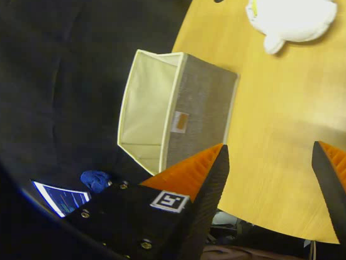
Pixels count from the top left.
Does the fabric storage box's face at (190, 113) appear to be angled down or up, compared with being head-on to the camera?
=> Down.
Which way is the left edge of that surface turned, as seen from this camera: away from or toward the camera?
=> Toward.
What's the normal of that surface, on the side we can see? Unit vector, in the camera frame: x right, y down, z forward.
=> (0.61, 0.28, -0.74)
